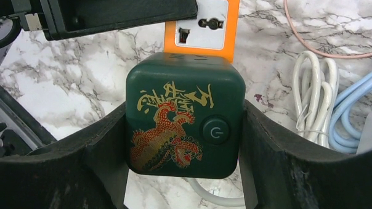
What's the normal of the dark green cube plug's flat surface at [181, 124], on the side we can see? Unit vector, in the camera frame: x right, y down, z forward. (-0.05, 0.31, -0.95)
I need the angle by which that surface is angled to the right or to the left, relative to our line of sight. 4° left
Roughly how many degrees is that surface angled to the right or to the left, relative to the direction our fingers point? 1° right
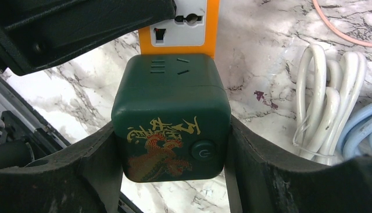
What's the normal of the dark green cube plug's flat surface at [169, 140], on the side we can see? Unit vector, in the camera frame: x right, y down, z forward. (0.05, 0.56, -0.82)
